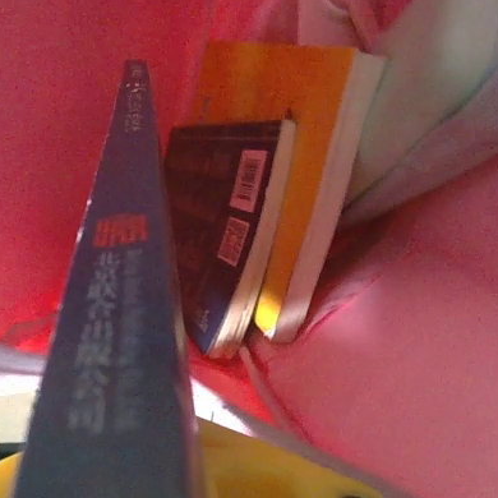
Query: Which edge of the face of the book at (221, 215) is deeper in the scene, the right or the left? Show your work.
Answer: Normal (right, down, forward): [-0.85, -0.16, -0.50]
Result: Left
